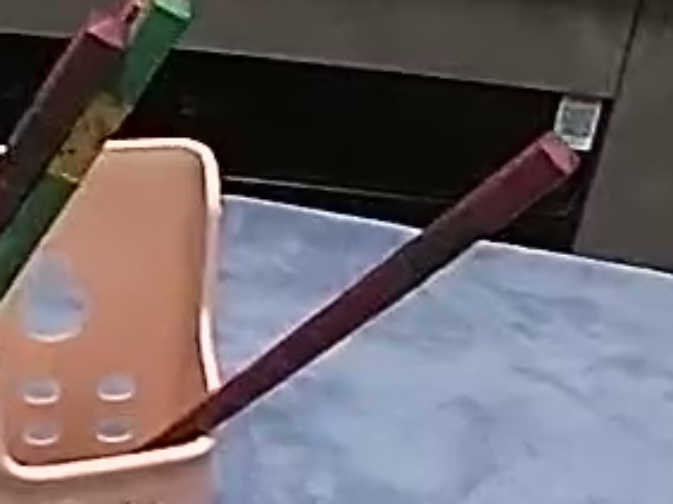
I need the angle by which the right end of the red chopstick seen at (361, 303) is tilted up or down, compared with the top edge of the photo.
36 degrees up
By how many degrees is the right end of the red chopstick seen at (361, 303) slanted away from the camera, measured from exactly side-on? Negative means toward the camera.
-41
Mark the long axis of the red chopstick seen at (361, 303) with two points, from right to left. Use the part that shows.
(572, 145) and (146, 457)
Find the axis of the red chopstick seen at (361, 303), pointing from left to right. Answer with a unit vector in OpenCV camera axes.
[0.61, -0.48, -0.63]
